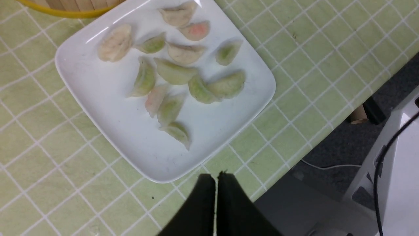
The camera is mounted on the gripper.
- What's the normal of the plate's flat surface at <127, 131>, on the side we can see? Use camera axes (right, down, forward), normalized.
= x=0.18, y=-0.17, z=-0.97
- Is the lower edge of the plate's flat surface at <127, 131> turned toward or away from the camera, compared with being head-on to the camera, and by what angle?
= 7° toward
